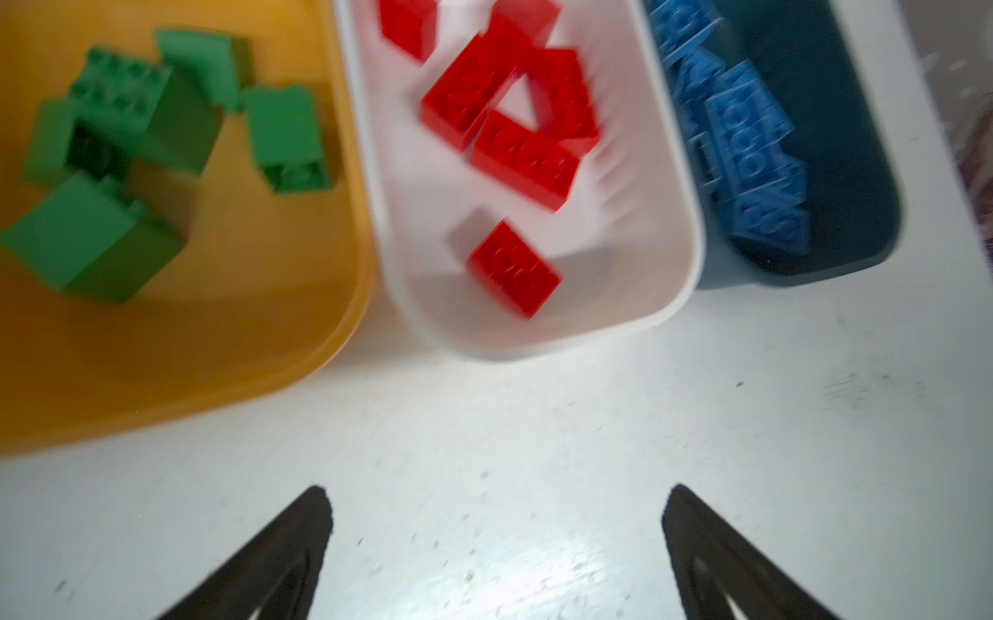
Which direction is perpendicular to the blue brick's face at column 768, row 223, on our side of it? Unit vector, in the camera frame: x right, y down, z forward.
[0.23, -0.08, -0.97]
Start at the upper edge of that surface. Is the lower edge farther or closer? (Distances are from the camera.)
Closer.
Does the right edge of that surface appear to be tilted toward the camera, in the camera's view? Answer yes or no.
No.
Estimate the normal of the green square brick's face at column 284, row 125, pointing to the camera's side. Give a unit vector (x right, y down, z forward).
[0.24, -0.17, -0.96]
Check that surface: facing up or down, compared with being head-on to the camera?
Up.
